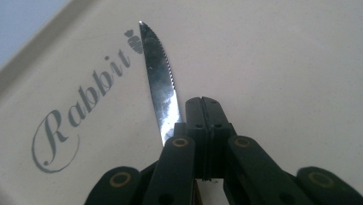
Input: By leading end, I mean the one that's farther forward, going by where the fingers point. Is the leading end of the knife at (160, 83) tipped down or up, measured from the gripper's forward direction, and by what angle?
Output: up by 59 degrees
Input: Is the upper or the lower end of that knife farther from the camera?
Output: upper
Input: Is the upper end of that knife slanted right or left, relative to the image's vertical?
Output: left
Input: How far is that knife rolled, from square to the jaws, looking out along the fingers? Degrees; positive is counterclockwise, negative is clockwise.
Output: 15
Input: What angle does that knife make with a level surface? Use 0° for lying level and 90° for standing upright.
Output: 0 degrees
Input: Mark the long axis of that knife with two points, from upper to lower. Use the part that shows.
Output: (147, 20) and (173, 142)
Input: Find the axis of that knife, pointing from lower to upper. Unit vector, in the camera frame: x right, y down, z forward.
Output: (-0.23, -0.95, 0.22)
